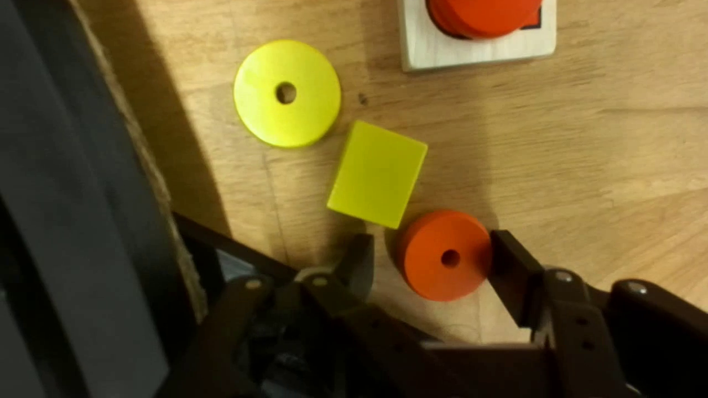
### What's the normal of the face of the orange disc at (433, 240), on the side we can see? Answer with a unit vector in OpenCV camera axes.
[0.12, 0.17, -0.98]

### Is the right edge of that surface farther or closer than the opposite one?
Farther

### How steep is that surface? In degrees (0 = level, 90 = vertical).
2 degrees

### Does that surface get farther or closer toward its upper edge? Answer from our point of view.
Closer

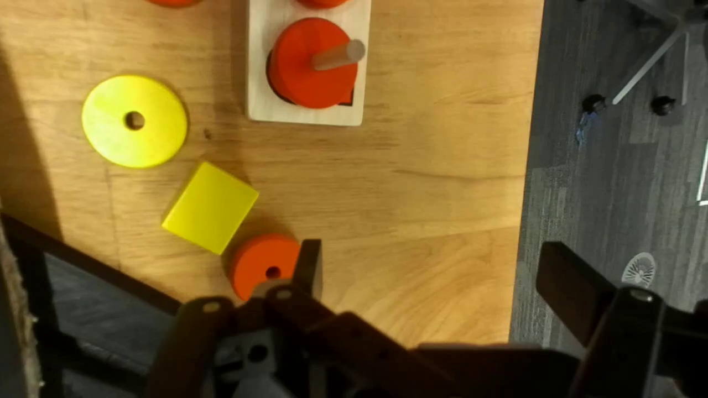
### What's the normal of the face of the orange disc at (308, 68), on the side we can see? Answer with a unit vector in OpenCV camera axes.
[0.41, 0.25, -0.88]

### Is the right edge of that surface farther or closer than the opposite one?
Farther

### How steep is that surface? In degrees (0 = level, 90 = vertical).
3 degrees

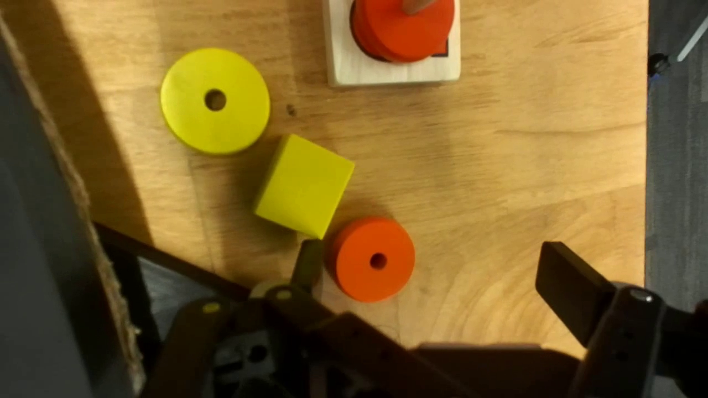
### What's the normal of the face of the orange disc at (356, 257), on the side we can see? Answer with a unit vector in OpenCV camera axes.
[0.31, 0.14, -0.94]

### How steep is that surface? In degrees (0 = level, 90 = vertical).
1 degree

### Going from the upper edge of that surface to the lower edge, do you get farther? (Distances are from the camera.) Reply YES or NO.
YES

